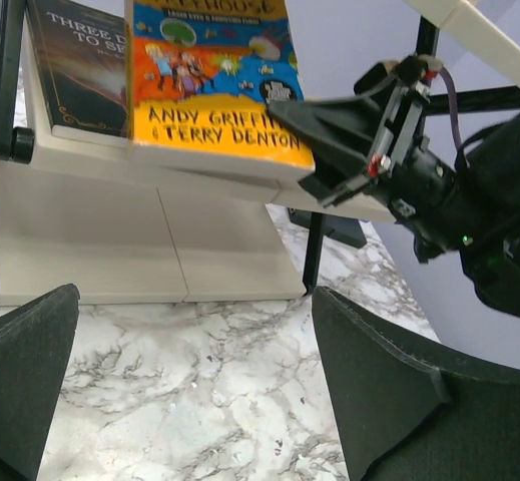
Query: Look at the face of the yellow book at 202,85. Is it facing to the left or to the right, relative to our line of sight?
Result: to the right
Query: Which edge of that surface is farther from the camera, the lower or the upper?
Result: the upper edge
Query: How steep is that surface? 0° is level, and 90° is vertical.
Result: 21°
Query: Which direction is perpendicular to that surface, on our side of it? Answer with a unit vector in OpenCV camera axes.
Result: x=0.38, y=-0.39, z=-0.84
